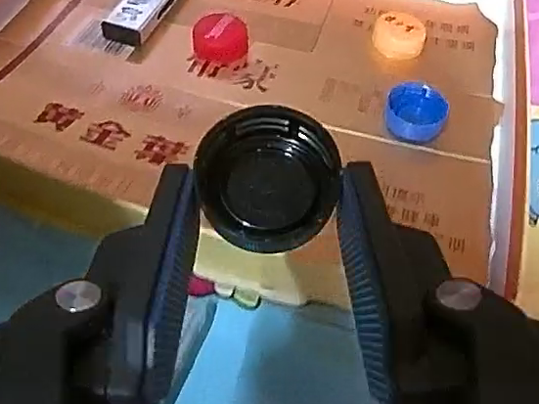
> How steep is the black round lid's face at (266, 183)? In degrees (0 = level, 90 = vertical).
40 deg
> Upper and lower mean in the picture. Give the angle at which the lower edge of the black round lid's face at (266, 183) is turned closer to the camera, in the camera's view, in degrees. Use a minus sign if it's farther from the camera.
-5
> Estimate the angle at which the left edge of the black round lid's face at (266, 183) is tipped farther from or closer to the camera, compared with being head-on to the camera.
farther by 2 deg
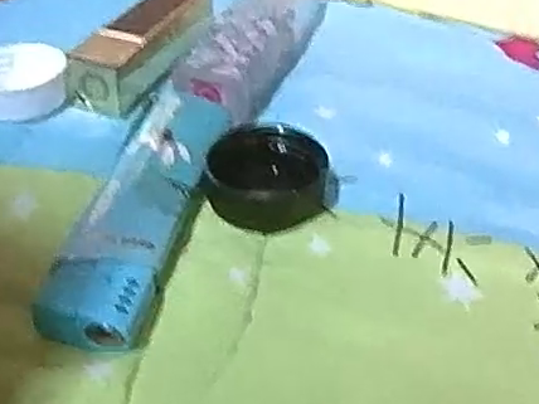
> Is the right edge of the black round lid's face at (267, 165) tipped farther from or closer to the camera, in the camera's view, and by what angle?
closer by 6 deg
